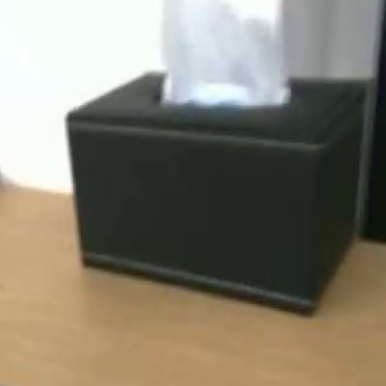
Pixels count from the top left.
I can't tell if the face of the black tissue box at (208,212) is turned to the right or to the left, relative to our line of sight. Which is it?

Left

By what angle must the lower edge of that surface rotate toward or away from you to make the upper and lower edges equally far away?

Turn it 19 degrees toward me

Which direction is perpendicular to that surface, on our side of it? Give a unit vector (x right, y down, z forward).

(-0.46, 0.28, -0.84)

